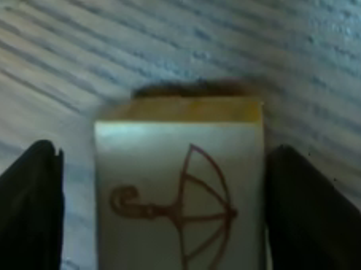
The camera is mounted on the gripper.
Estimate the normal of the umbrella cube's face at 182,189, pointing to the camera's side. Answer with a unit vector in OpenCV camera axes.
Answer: [-0.07, 0.19, -0.98]
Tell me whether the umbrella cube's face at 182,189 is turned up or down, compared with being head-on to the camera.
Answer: Down
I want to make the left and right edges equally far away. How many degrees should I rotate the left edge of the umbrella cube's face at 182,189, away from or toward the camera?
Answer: Turn it 4 degrees toward the camera
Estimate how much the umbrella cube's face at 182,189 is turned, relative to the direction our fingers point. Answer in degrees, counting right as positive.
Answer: -5
